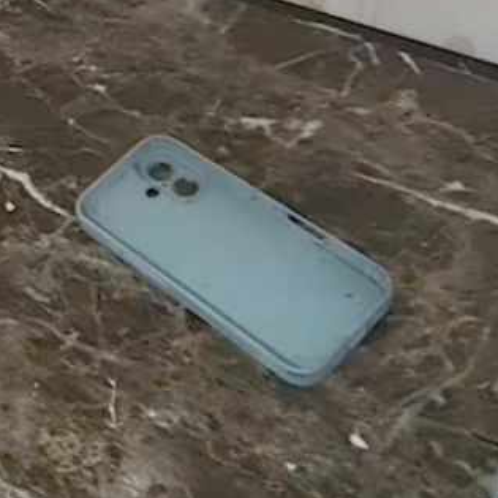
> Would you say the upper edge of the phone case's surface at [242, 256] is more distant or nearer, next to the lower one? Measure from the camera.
more distant
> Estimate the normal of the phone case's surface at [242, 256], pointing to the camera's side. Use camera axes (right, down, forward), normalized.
x=-0.01, y=-0.67, z=-0.74
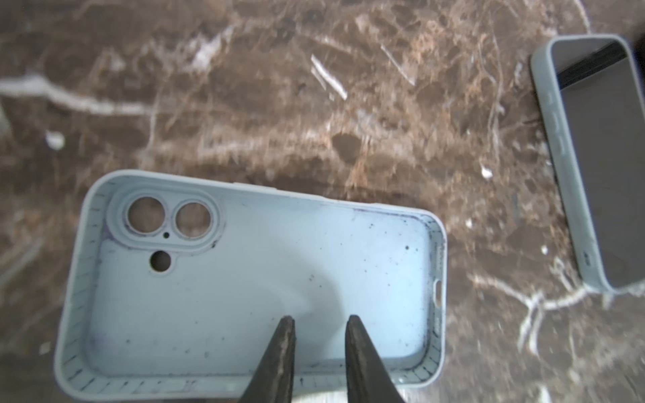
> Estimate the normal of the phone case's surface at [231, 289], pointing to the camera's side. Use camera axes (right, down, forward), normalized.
x=0.22, y=-0.09, z=-0.97
